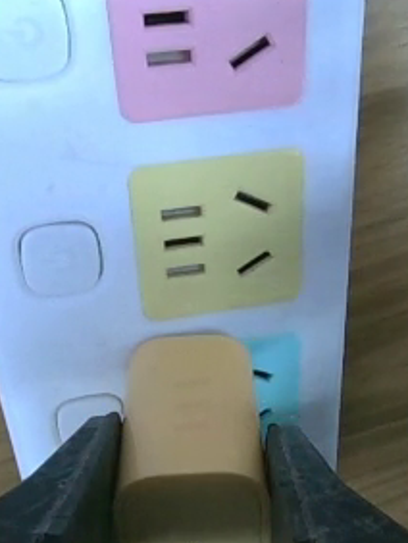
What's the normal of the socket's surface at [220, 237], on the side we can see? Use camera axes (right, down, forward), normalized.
x=0.14, y=0.49, z=-0.86

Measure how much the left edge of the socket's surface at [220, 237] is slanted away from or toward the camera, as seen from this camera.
toward the camera by 10 deg

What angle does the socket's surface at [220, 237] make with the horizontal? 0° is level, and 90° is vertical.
4 deg

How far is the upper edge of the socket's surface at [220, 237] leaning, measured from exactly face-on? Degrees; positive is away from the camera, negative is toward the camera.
-27

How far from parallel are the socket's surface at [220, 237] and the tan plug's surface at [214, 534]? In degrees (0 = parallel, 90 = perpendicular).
11 deg

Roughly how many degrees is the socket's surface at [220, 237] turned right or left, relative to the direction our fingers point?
right by 10 deg

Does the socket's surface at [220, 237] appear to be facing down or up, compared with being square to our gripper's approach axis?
up

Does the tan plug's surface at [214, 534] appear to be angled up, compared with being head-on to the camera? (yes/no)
no

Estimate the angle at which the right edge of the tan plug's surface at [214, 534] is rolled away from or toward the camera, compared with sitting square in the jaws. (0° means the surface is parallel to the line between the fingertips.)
away from the camera by 4 deg

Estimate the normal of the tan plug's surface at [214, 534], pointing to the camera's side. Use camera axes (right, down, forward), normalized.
x=0.04, y=0.36, z=-0.93

